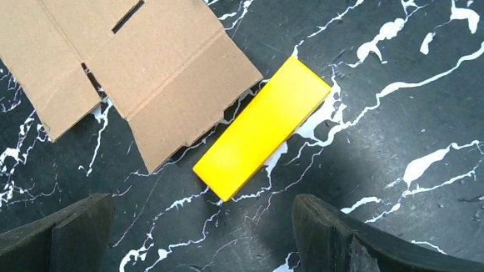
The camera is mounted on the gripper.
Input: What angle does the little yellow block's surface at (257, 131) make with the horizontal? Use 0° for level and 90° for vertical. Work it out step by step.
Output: Normal (right, down, forward): [-0.21, -0.02, -0.98]
Up: [-0.23, -0.03, -0.97]
Result: 1°
